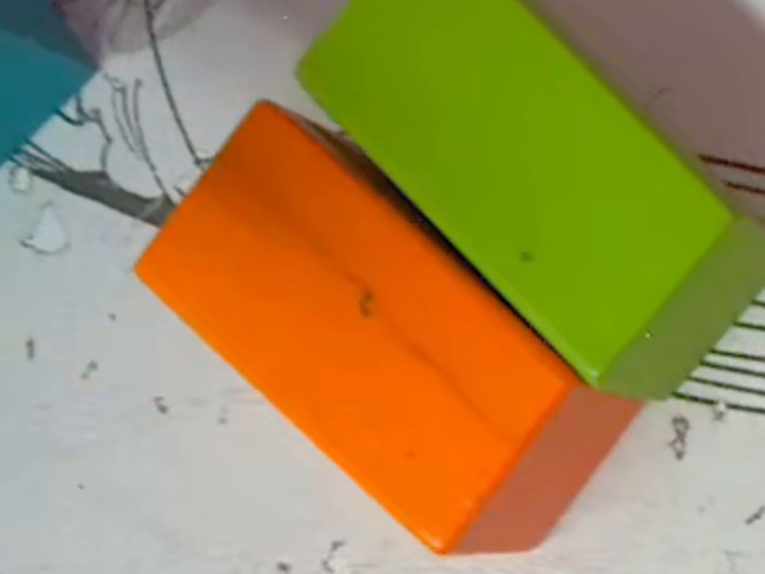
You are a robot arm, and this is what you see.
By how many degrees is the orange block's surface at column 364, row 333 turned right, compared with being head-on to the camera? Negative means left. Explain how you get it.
Normal (right, down, forward): [-0.48, -0.16, -0.86]
Result: -30
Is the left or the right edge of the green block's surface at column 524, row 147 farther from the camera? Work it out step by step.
Normal (right, down, forward): [-0.49, -0.14, -0.86]
Result: the left edge
